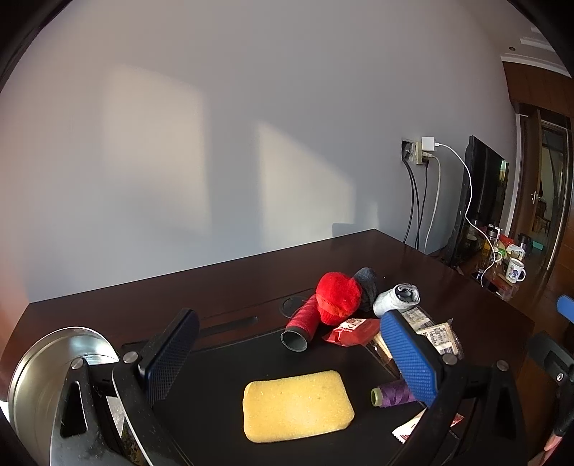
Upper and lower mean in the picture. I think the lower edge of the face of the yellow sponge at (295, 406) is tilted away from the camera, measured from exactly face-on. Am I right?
no
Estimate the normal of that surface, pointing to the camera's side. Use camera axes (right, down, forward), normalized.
[-0.01, -0.91, -0.41]
